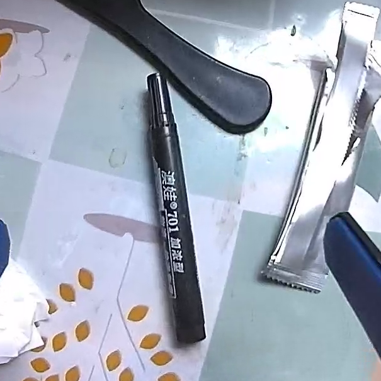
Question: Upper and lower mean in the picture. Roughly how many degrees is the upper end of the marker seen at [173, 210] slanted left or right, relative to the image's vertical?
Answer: 7° left

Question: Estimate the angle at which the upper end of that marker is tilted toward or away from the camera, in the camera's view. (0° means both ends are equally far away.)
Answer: 2° away from the camera

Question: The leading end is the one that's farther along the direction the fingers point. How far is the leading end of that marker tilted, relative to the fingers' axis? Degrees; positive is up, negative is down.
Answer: 58

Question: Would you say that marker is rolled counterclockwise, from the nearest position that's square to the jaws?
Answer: yes

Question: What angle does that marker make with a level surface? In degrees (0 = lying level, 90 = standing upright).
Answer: 1°

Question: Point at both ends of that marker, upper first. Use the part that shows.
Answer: [156, 73] and [191, 345]

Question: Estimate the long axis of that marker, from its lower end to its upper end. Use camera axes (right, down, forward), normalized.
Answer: x=-0.13, y=-0.99, z=0.08

